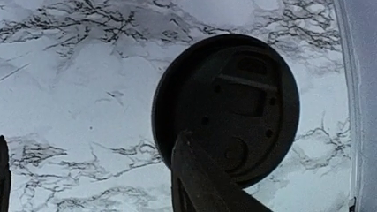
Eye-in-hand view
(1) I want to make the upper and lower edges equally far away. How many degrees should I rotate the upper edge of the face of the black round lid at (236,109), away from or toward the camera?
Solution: Turn it 4° away from the camera.
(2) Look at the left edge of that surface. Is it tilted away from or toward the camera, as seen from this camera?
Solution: Toward.
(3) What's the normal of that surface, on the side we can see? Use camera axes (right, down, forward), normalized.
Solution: x=0.24, y=0.07, z=-0.97
